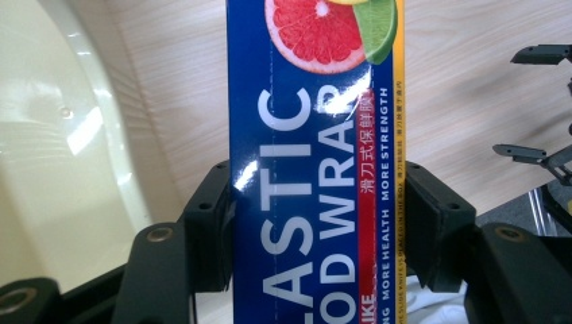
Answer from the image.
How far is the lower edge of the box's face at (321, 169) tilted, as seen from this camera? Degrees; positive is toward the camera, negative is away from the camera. -1
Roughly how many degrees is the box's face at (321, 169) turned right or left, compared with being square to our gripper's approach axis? Right by 3°.
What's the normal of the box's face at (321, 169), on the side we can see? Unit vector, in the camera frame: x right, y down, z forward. [0.04, 0.00, -1.00]
